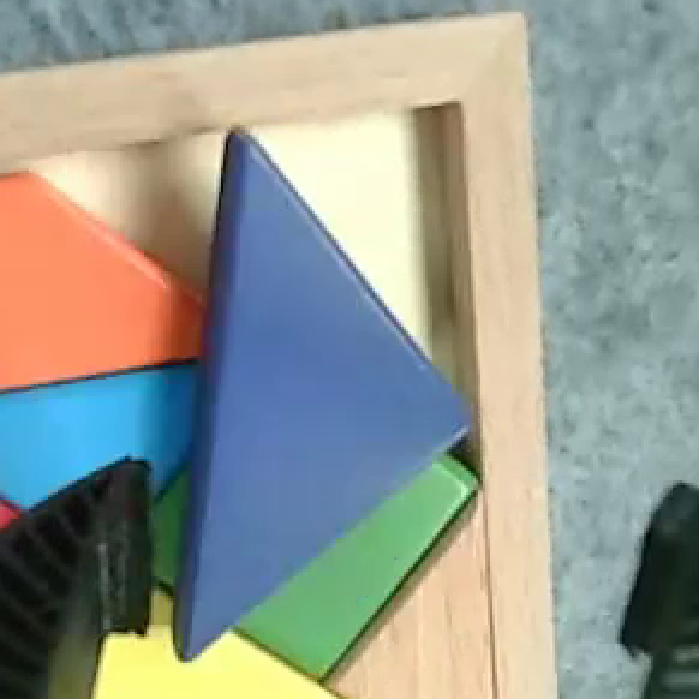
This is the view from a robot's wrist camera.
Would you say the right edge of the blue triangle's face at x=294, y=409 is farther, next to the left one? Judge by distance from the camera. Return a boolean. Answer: true
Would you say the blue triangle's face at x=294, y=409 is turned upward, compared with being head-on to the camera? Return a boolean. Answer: false
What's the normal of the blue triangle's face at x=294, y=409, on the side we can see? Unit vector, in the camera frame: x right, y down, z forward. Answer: [0.37, 0.27, -0.89]
